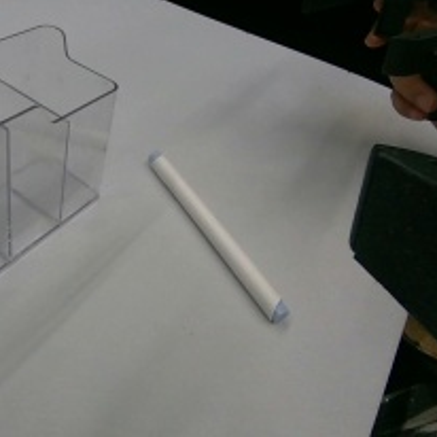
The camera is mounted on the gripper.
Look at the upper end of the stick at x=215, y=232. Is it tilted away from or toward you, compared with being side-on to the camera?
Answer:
away
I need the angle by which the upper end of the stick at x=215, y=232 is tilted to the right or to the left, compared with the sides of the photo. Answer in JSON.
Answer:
{"direction": "left", "degrees": 38}
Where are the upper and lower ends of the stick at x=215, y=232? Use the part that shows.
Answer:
x=153, y=154 and x=283, y=318
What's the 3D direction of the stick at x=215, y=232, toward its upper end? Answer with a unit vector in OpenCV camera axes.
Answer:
[-0.55, -0.68, 0.48]
